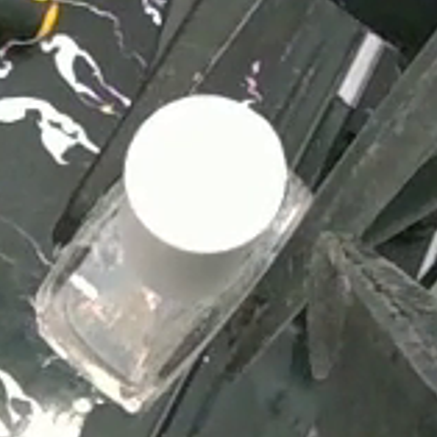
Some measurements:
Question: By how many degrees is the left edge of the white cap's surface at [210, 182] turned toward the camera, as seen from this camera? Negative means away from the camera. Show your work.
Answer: Normal (right, down, forward): x=0.11, y=-0.14, z=-0.98
Result: 6

